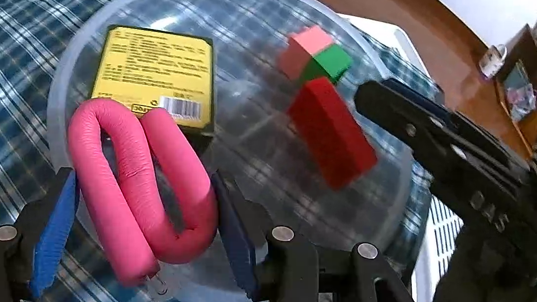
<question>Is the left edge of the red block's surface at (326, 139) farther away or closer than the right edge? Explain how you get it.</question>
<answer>Normal (right, down, forward): x=-0.80, y=0.29, z=-0.52
Result: Farther away</answer>
